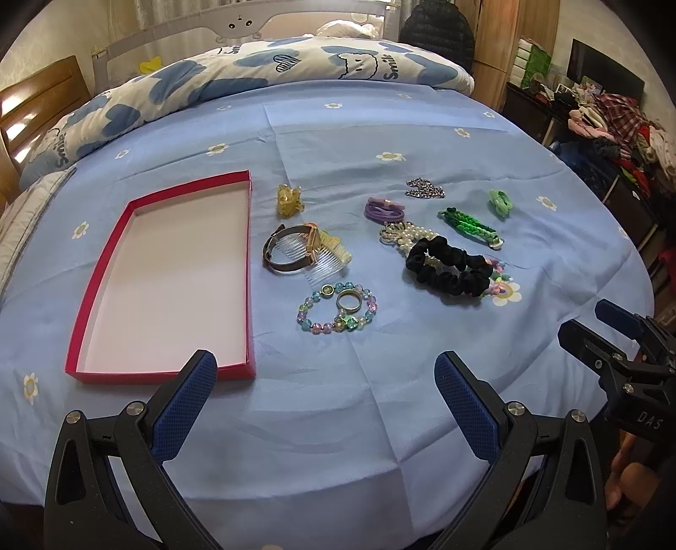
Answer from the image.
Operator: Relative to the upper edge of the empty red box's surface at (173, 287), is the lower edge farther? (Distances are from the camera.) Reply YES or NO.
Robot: NO
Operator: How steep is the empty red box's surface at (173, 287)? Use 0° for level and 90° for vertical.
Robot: 1 degree.
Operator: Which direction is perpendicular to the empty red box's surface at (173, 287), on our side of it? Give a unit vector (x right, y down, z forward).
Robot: (0.04, -0.62, -0.78)
